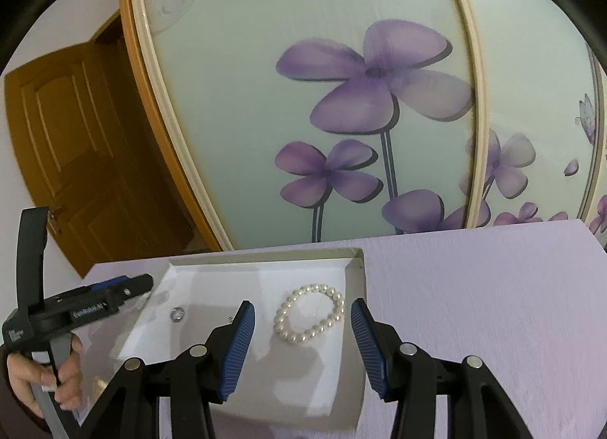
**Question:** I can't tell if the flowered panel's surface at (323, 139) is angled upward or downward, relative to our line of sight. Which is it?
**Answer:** Down

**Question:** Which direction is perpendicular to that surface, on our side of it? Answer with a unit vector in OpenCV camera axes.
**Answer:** (-0.12, 0.56, -0.82)

